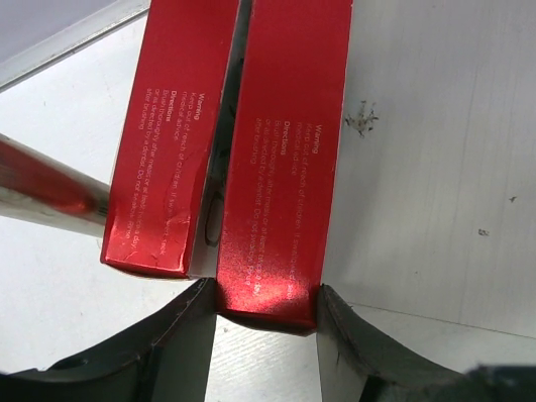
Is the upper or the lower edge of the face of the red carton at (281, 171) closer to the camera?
lower
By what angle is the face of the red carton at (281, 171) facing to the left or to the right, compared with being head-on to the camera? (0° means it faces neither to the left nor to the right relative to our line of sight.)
left by 6°
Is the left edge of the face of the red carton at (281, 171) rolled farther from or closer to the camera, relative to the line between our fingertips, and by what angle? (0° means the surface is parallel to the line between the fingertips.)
farther by 6°
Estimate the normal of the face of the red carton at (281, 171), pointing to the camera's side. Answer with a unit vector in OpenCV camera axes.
[-0.14, -0.19, -0.97]
